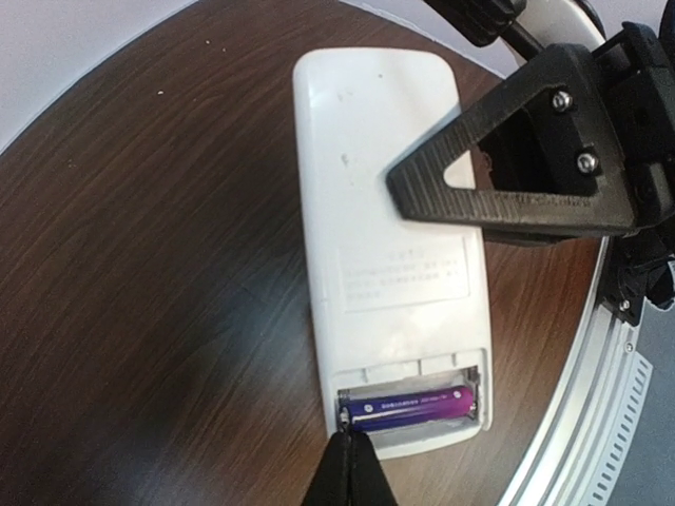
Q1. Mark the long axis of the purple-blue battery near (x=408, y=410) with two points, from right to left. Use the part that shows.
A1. (x=473, y=398) and (x=342, y=419)

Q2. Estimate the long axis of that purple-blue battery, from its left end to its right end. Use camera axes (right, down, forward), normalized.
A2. (0.99, -0.06, 0.11)

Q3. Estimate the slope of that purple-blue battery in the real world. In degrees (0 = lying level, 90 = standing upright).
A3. 0 deg.

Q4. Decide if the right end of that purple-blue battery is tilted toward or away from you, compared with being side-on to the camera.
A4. Away from me.

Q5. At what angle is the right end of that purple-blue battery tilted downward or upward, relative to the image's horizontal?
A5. 9 deg upward.

